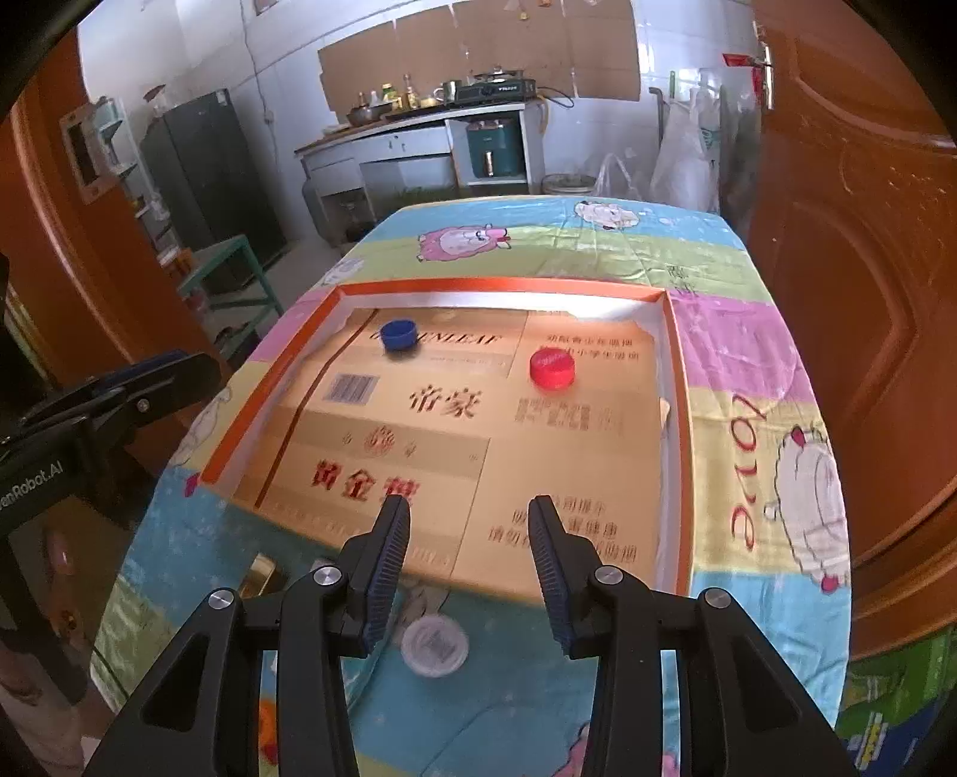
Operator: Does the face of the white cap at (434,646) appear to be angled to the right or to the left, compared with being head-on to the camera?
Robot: To the left.
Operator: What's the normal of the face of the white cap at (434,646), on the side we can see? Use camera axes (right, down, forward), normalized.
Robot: (-0.15, -0.67, -0.73)
